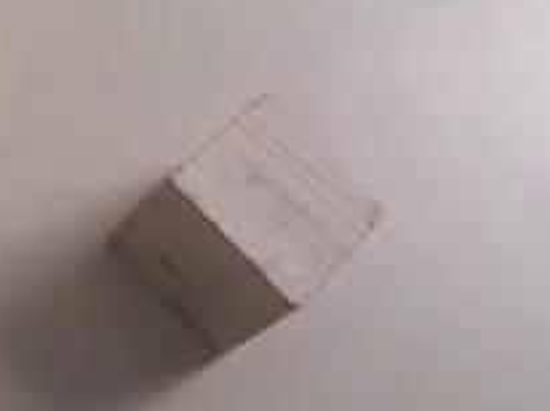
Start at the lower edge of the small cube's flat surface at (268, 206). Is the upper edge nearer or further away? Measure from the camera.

further away

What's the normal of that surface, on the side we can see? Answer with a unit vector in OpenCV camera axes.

[0.46, -0.40, -0.79]

